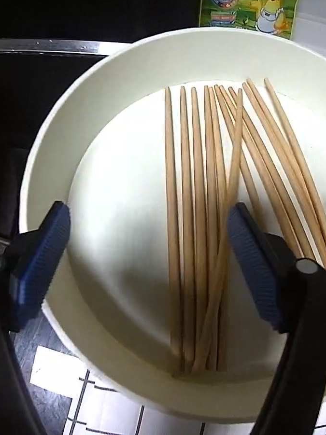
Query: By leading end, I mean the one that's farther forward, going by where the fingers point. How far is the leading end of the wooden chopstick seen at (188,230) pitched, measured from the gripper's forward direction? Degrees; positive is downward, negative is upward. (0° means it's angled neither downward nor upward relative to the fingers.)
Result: -39
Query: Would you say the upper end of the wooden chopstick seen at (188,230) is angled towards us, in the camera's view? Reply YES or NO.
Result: NO
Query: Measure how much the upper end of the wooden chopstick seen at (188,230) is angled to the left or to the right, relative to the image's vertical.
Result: 1 degree left.
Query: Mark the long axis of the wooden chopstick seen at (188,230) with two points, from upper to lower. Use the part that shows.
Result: (182,86) and (187,371)
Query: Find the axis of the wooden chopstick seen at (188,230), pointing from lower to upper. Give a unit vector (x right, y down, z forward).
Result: [0.01, -0.95, 0.32]
